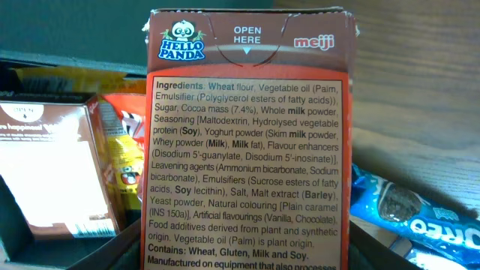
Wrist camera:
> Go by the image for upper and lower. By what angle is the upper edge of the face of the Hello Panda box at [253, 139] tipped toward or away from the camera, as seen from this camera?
1° away
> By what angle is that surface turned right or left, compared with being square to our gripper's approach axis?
1° left
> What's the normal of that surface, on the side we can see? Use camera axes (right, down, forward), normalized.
[-0.02, -0.04, -1.00]
